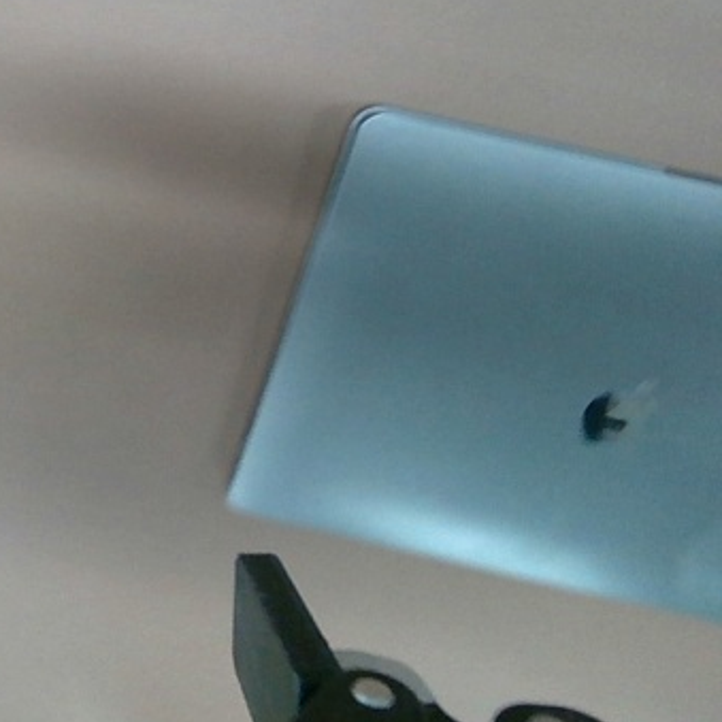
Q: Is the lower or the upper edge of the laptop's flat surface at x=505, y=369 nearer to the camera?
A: the upper edge
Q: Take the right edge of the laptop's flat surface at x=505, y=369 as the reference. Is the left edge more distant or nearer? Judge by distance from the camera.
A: nearer
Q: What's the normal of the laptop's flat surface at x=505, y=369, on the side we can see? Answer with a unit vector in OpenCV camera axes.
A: x=0.21, y=0.48, z=-0.85
